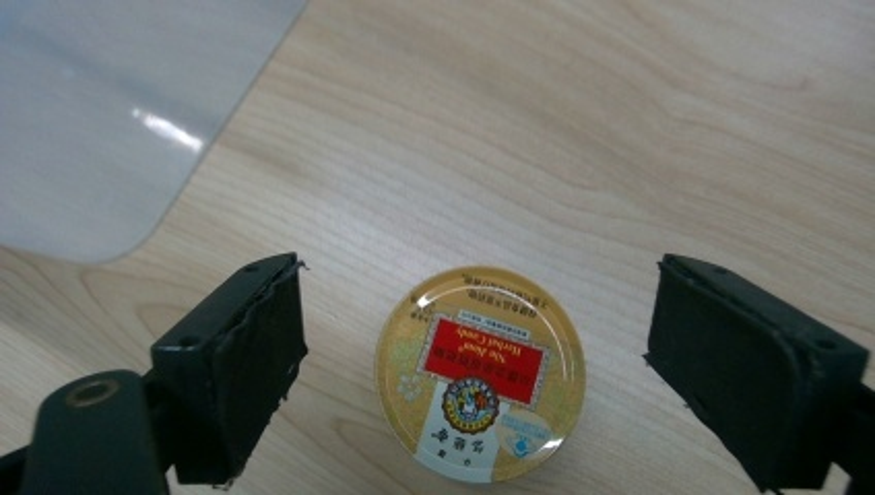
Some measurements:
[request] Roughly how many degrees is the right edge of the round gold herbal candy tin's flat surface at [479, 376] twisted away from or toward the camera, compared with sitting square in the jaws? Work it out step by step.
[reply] Normal (right, down, forward): (-0.01, -0.23, -0.97)
Line between the fingertips: (1.00, 0.01, 0.01)
Result: 1 degree toward
